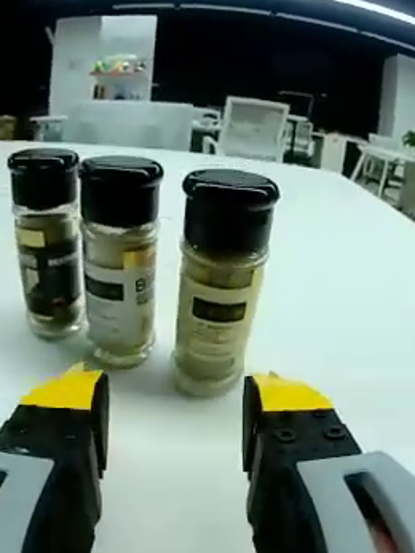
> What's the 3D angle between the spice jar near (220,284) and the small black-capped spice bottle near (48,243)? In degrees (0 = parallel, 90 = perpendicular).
1°
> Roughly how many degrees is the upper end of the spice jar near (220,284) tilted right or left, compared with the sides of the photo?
right by 9°
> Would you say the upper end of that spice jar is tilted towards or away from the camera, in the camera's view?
towards the camera
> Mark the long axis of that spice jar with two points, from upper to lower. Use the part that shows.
(235,170) and (201,396)
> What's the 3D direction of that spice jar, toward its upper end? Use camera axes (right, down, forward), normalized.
[0.11, -0.88, -0.46]
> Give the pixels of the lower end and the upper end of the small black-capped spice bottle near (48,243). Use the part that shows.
(60,337) and (43,147)
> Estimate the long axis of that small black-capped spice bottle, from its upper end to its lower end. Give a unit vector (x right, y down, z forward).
[-0.09, 0.88, 0.46]
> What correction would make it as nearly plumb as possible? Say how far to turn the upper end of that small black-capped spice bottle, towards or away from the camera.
turn it towards the camera by 2°
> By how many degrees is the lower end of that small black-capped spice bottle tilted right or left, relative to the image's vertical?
right by 5°
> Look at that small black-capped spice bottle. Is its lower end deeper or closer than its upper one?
deeper
